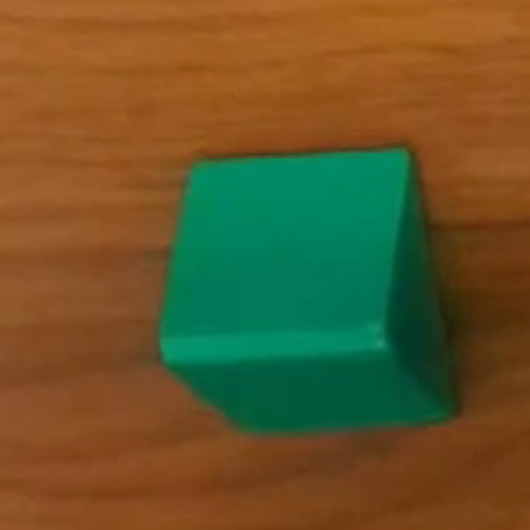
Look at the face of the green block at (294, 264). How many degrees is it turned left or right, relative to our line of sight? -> Left by 27 degrees.
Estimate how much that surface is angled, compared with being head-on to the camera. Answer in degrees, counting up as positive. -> 31
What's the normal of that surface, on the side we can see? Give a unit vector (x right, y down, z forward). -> [-0.41, -0.47, -0.78]
